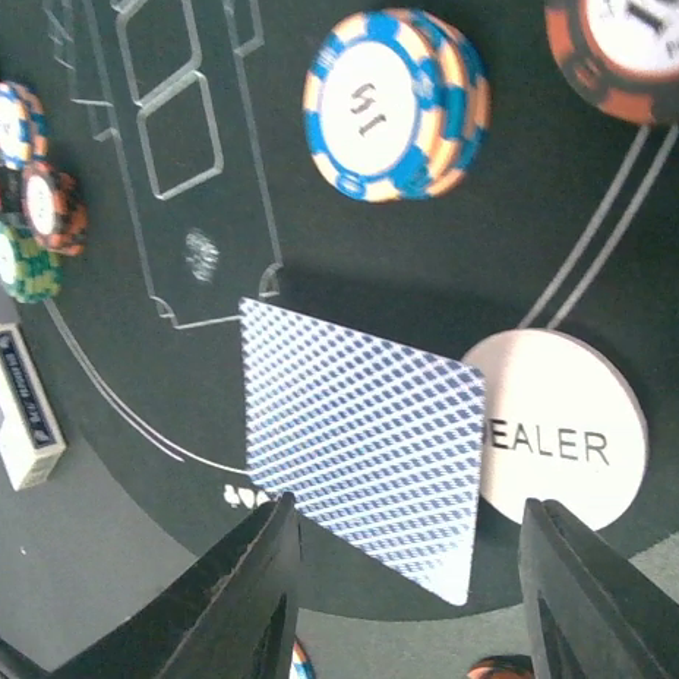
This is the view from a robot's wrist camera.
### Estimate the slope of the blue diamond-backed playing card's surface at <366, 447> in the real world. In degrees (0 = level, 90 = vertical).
0°.

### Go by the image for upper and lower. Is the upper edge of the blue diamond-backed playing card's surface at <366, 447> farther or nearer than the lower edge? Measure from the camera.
Nearer.

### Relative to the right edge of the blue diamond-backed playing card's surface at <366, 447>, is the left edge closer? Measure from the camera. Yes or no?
No.

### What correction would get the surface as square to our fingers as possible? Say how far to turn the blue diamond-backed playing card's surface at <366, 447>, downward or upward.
Turn it down by 12°.

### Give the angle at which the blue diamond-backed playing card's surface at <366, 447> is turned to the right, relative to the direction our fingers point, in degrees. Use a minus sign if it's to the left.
-39

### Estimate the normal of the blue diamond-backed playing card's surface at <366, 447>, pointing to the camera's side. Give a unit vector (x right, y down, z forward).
(-0.70, 0.21, -0.68)

